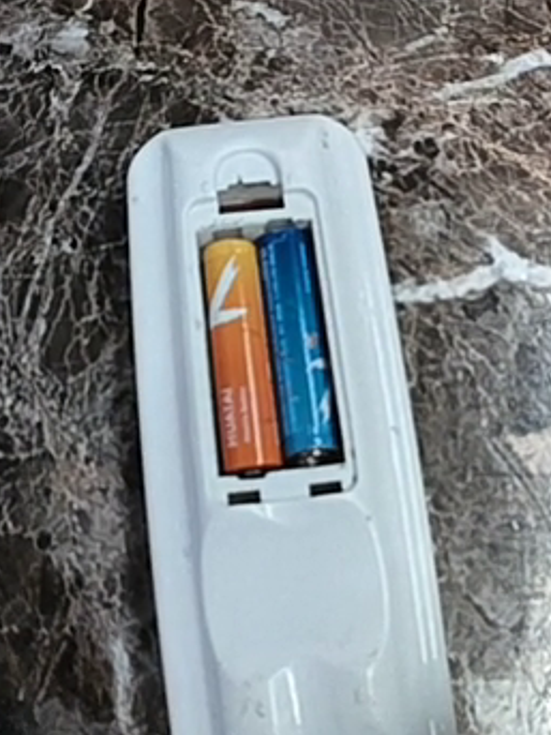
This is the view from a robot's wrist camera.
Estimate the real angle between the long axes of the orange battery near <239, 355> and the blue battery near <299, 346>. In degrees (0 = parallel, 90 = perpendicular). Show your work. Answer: Ends: upper <227, 238>; lower <252, 472>
Axis, lower to upper (right, down, forward): x=-0.12, y=-0.96, z=0.25
Other ends: upper <285, 228>; lower <312, 465>
Other axis, lower to upper: x=-0.10, y=-0.96, z=0.26
Result: 1 degree
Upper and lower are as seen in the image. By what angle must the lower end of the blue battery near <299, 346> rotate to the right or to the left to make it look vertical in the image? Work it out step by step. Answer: Ends: lower <312, 465>; upper <285, 228>
Result: turn it left by 7 degrees
